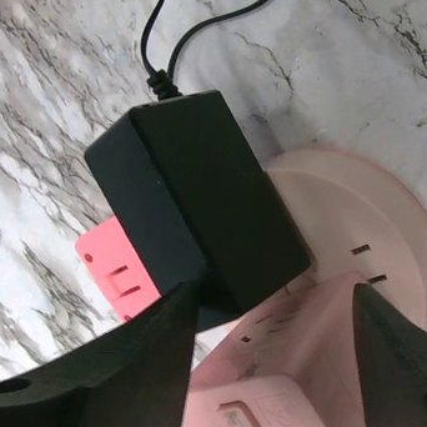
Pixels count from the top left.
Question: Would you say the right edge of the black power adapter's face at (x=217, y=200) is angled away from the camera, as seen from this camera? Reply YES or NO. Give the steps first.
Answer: Normal (right, down, forward): [0.56, -0.29, -0.77]
Result: YES

